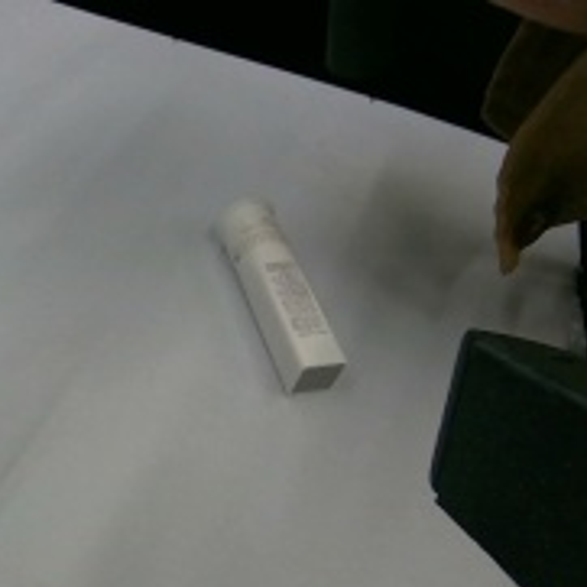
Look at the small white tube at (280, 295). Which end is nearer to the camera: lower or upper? The lower end
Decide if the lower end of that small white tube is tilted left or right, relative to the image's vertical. Right
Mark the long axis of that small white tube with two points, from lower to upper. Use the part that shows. (324, 388) and (236, 202)
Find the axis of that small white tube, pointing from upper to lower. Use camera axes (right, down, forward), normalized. x=0.37, y=0.76, z=-0.54
